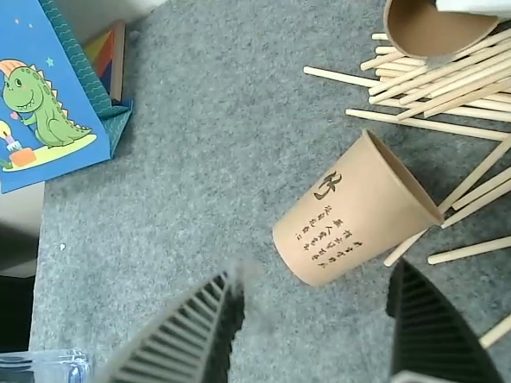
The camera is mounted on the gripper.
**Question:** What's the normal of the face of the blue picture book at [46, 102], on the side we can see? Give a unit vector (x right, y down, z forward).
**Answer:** (-0.24, 0.39, -0.89)

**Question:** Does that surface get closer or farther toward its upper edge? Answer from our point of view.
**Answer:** closer

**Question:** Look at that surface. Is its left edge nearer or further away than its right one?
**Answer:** further away

